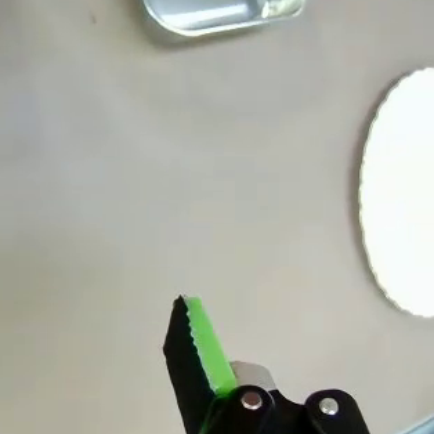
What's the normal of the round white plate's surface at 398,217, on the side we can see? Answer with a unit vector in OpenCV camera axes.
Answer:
x=0.37, y=0.07, z=-0.93
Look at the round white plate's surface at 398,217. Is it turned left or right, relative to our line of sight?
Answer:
Right.
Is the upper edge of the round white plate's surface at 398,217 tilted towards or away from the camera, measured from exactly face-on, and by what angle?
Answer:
5 degrees towards.
